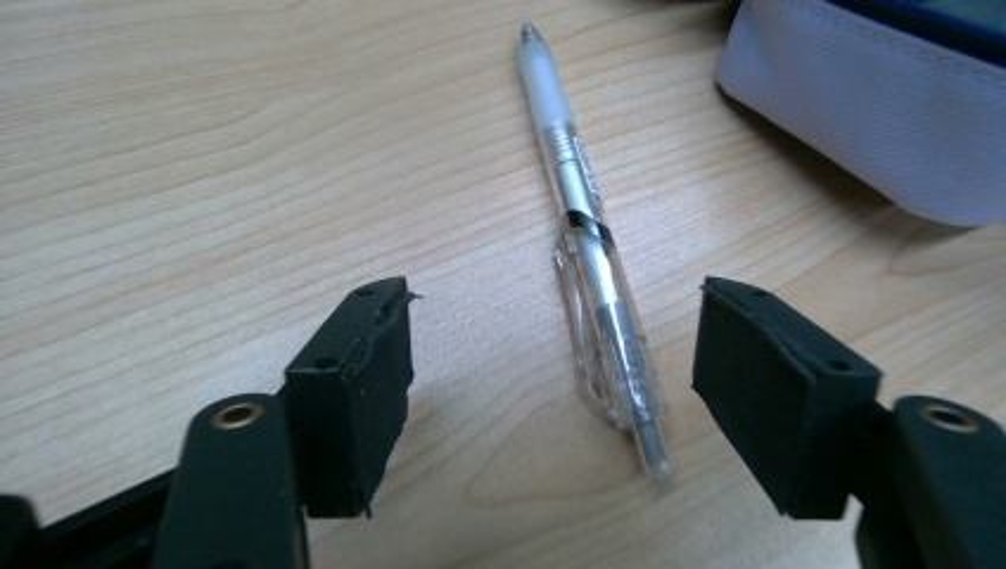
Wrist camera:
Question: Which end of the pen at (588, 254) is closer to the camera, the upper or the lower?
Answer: lower

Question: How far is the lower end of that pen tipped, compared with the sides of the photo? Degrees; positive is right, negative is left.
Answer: 15

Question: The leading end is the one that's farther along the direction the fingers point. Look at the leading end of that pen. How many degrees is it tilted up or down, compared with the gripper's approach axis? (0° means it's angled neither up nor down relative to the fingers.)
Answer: 45° up

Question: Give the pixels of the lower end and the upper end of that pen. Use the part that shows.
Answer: (646, 481) and (528, 23)

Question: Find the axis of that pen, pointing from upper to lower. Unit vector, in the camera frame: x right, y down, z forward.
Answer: [0.14, 0.88, -0.46]

